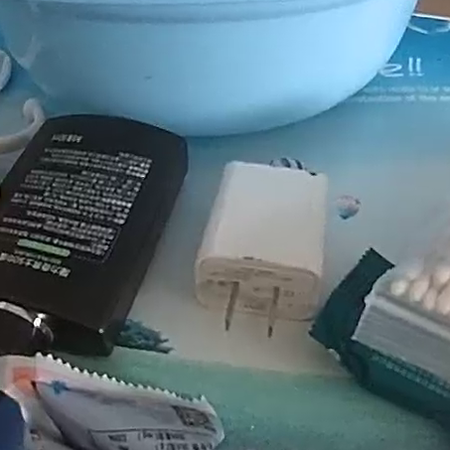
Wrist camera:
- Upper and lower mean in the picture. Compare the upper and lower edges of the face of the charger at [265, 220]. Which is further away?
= The upper edge
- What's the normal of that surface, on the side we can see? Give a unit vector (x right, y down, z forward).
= x=0.04, y=-0.67, z=-0.74
